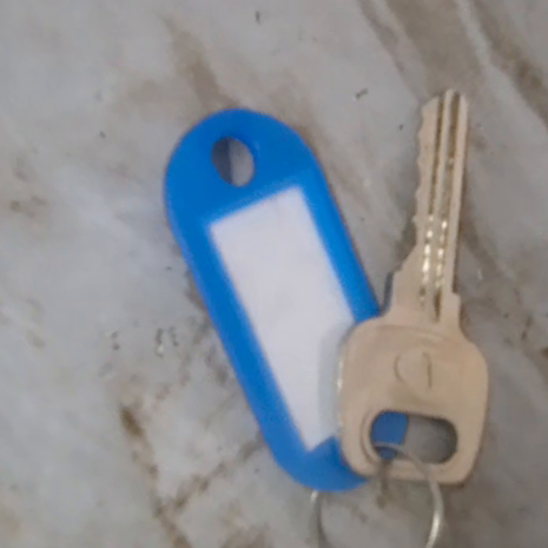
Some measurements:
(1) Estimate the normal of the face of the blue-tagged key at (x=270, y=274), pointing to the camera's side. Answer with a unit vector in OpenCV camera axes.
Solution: x=0.30, y=-0.09, z=-0.95
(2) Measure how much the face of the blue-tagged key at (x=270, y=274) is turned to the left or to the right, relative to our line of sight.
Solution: right by 17°
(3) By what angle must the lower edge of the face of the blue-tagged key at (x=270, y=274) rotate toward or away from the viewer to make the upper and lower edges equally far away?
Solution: turn it away from the viewer by 6°
